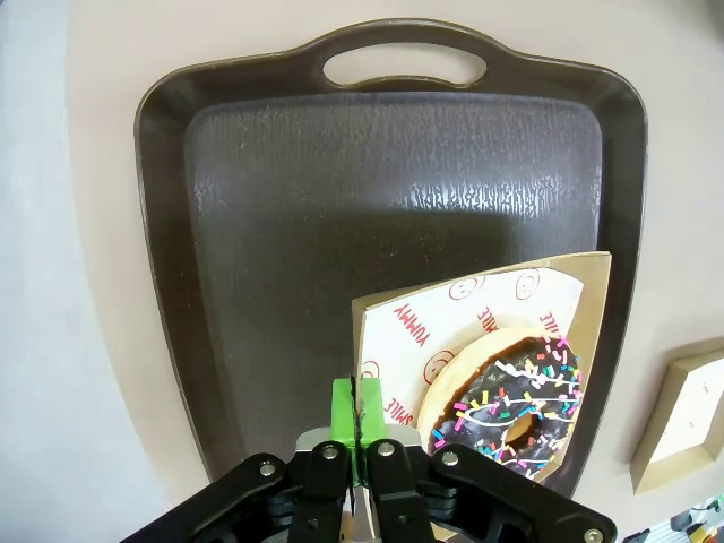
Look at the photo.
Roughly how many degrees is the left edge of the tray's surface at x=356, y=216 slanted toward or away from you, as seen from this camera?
0 degrees
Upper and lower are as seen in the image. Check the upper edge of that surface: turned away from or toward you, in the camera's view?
toward
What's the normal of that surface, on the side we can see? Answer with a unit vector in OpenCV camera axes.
(0.02, 0.29, -0.96)
